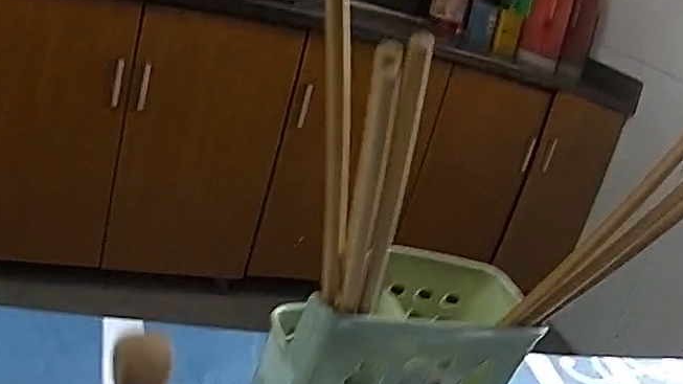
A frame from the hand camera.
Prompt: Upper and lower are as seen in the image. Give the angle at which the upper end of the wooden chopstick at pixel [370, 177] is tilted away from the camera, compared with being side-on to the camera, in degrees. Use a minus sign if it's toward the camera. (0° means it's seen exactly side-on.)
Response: -43

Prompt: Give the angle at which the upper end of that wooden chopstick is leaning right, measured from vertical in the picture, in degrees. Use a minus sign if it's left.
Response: 11

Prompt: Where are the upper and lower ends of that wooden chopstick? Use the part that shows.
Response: [392, 41] and [342, 311]

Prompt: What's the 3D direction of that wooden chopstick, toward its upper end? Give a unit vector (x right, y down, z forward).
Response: x=0.12, y=-0.73, z=-0.67

